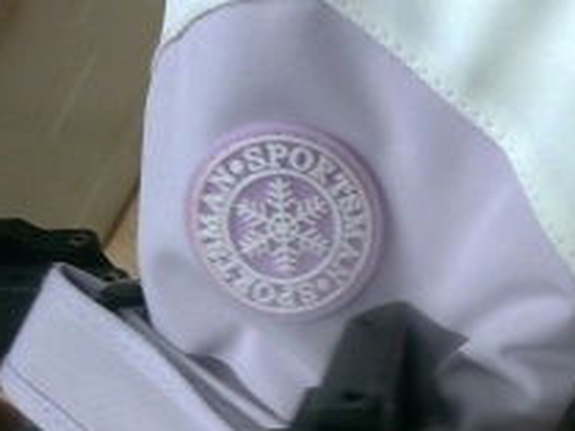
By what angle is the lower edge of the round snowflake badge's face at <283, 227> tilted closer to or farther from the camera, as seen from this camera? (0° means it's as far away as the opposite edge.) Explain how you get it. Normal (right, down, forward): [-0.25, 0.07, -0.97]
Result: farther by 5 deg
